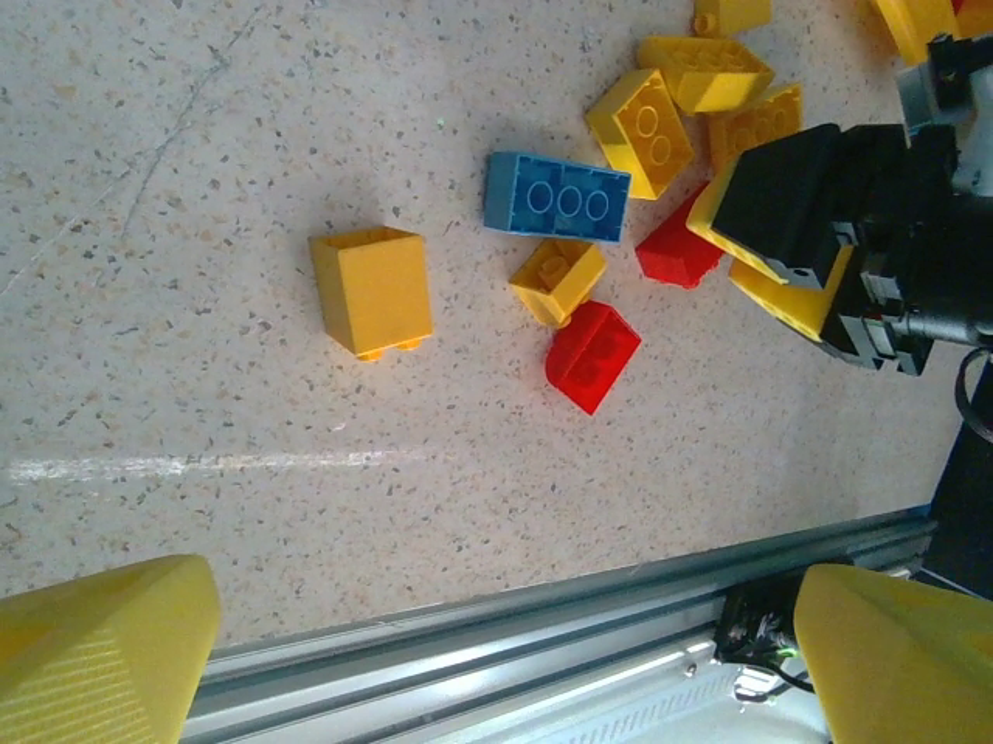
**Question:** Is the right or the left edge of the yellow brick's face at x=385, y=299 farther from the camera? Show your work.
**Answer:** Normal (right, down, forward): x=0.54, y=0.28, z=-0.79
Result: Right

